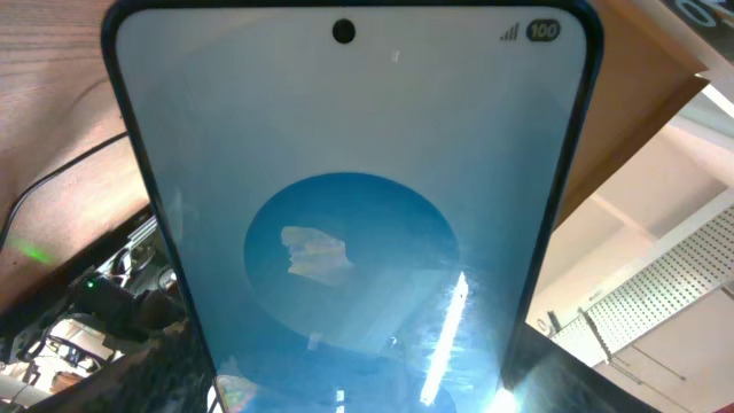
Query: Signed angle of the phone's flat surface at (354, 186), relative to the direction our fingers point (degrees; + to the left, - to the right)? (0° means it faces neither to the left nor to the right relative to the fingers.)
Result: 2
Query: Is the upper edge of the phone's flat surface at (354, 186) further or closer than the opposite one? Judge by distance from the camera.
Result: closer
